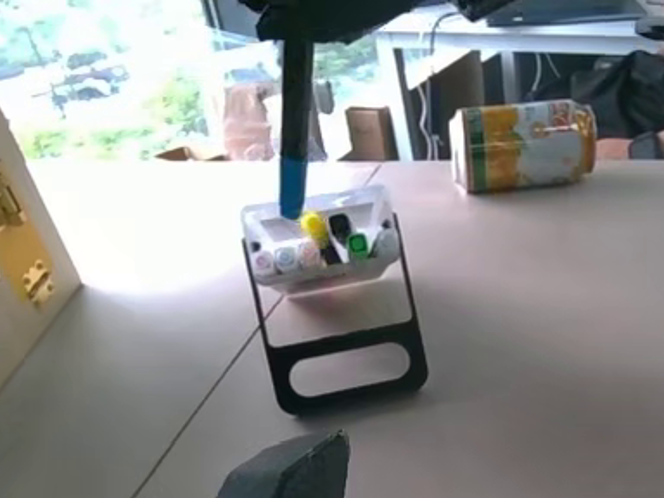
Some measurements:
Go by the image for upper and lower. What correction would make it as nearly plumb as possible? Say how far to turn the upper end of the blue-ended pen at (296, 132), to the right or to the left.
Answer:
turn it 15 deg left
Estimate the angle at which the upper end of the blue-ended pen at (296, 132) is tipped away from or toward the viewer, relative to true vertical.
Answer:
7 deg away
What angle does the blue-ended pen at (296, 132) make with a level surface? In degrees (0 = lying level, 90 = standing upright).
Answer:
73 deg
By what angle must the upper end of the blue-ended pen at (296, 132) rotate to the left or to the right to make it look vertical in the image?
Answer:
turn it 3 deg left
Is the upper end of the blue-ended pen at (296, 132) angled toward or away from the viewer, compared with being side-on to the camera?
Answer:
toward
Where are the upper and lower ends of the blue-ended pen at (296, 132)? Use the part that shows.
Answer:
(300, 40) and (291, 218)
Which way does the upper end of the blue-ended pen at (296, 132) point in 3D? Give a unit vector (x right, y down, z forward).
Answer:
(0.09, -0.95, -0.29)
